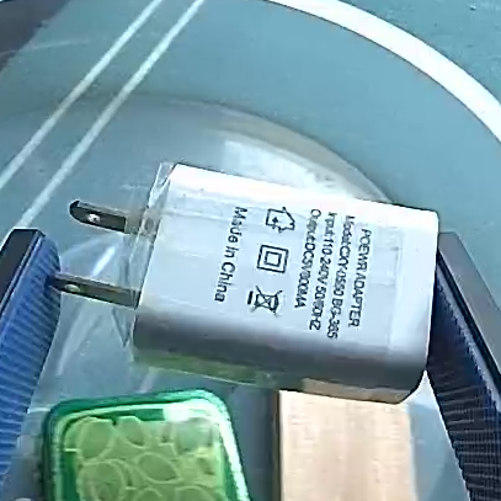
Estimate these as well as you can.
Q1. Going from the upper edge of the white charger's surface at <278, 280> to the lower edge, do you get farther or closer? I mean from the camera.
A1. Closer.

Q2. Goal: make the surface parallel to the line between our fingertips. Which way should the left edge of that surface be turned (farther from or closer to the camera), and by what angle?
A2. Turn it farther from the camera by 3 degrees.

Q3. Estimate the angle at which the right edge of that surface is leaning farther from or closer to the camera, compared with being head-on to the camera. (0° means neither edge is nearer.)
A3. Farther from the camera by 7 degrees.

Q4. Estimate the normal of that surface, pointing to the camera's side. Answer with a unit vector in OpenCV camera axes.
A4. [0.09, -0.37, -0.92]

